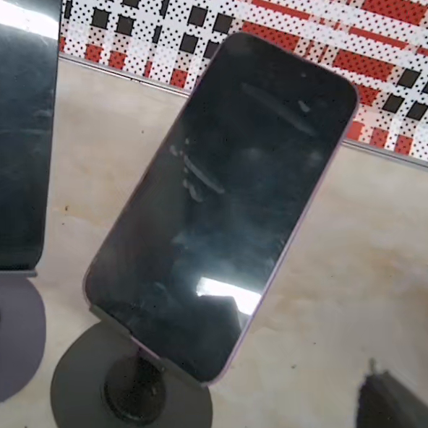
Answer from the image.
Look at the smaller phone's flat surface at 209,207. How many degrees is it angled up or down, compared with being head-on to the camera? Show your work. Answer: Normal (right, down, forward): x=0.01, y=-0.17, z=-0.99
Result: 10 degrees up
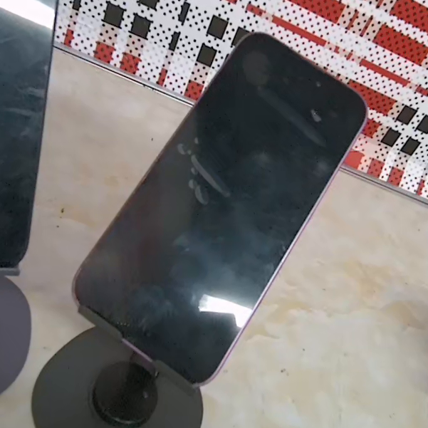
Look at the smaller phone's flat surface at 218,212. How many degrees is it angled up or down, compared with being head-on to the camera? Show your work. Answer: Normal (right, down, forward): x=0.02, y=-0.21, z=-0.98
Result: 12 degrees up
